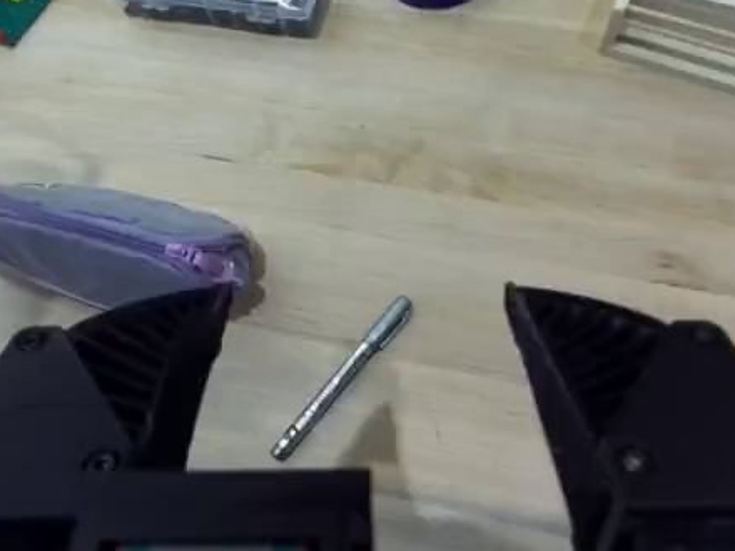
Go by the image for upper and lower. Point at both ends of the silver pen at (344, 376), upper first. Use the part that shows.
(409, 300) and (274, 457)
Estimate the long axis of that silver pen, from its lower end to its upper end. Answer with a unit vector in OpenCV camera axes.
[0.65, -0.73, 0.22]
